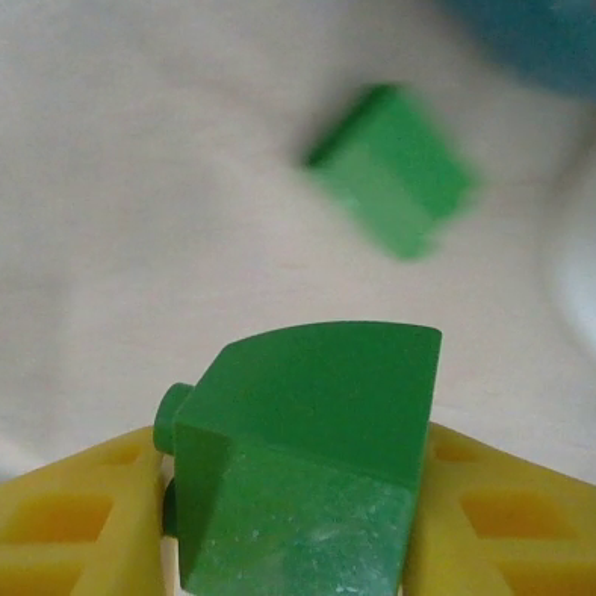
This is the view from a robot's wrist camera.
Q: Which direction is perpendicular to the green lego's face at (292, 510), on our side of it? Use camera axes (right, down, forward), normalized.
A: x=-0.27, y=0.31, z=-0.91
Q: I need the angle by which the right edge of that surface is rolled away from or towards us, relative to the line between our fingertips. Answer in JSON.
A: {"direction": "towards", "degrees": 17}
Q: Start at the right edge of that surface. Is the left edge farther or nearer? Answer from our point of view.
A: farther
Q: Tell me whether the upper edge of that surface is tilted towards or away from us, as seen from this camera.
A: towards
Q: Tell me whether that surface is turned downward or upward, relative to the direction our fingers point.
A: up
